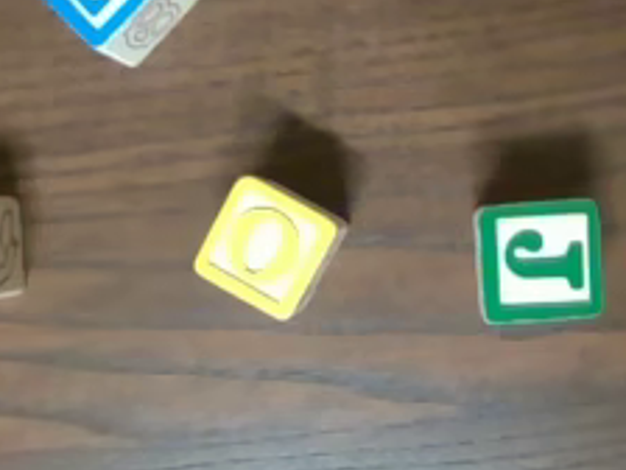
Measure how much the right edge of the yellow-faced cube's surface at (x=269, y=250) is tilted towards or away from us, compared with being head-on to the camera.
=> 12° towards
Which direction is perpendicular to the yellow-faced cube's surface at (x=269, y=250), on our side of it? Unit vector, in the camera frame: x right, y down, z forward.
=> [-0.16, 0.03, -0.99]
